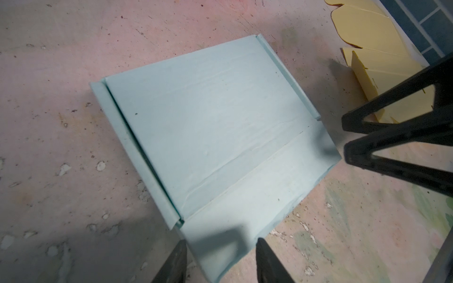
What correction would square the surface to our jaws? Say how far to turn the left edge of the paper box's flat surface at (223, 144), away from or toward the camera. Turn it away from the camera by 15 deg
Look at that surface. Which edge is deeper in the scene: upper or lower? Upper
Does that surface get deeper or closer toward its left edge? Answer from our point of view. Closer
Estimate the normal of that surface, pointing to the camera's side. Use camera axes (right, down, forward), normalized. (0.31, -0.38, -0.87)
